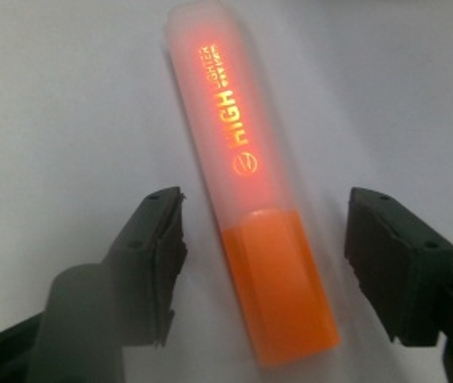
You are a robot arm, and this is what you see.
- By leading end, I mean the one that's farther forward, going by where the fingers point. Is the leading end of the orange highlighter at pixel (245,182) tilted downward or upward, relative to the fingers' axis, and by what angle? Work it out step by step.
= Ends: upper (194,2); lower (296,359)
Axis, lower to upper (right, down, forward): [-0.25, -0.94, 0.24]
Fingers: [0.02, -0.31, 0.95]
Result: 58 degrees upward
